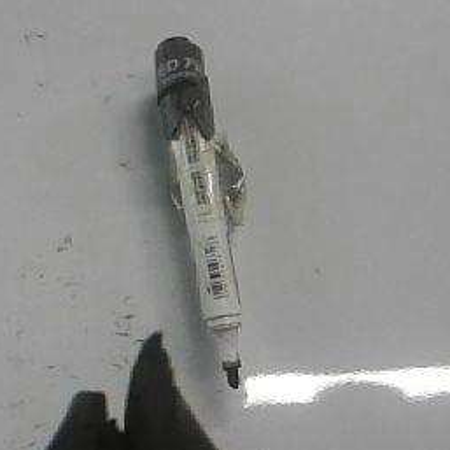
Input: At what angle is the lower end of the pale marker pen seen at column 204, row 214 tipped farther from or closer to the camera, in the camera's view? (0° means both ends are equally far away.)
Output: Closer to the camera by 12°
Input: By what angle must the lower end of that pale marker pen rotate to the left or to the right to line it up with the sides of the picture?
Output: Turn it to the left by 10°
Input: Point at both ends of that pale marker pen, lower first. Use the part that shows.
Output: column 234, row 388 and column 174, row 37
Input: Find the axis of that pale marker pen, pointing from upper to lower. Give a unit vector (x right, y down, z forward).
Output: (0.17, 0.97, -0.19)
